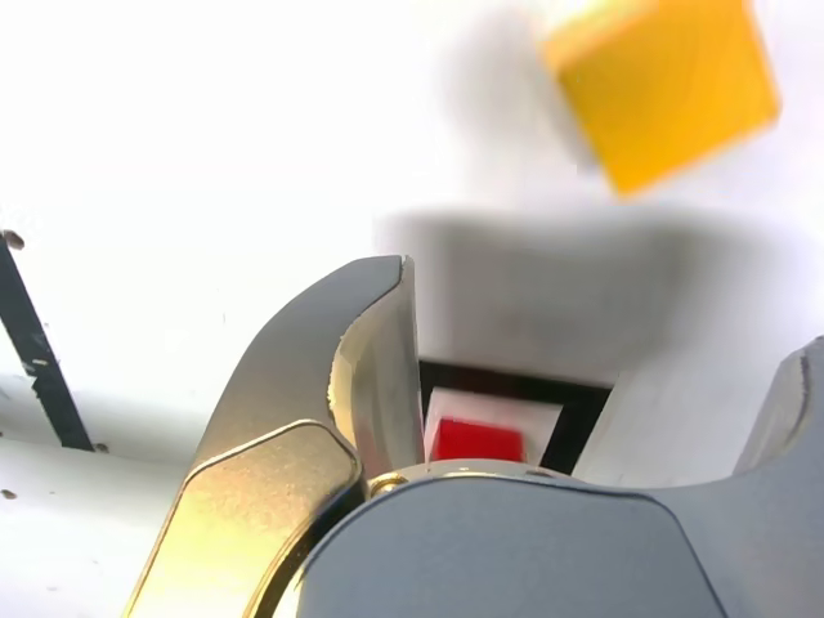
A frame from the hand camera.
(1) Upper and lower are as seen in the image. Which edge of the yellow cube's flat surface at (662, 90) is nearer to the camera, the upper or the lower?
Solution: upper
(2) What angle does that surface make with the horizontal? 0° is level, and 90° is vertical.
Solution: 1°
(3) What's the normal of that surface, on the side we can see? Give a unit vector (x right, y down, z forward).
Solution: (-0.10, 0.59, -0.80)
